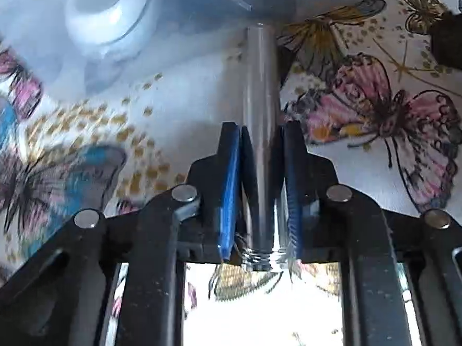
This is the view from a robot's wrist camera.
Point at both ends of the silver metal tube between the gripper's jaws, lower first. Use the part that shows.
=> (265, 270) and (261, 24)
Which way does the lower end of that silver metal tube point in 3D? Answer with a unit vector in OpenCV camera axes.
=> [-0.03, 0.96, -0.28]
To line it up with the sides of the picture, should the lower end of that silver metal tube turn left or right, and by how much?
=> turn it left by 1 degree
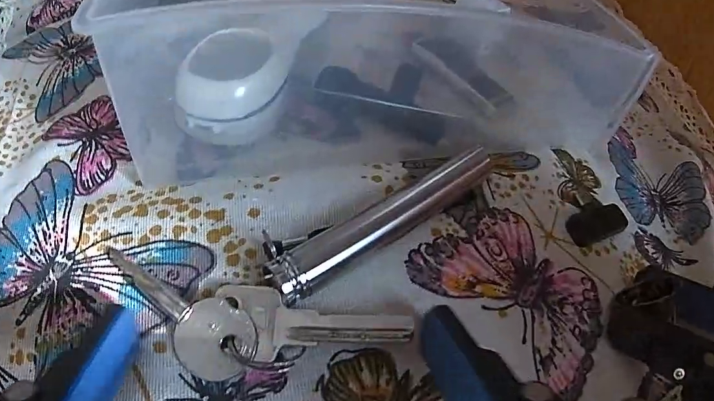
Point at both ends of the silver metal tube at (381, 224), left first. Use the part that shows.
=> (269, 286) and (490, 157)
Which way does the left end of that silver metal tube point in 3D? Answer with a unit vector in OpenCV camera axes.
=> [-0.76, 0.39, -0.52]
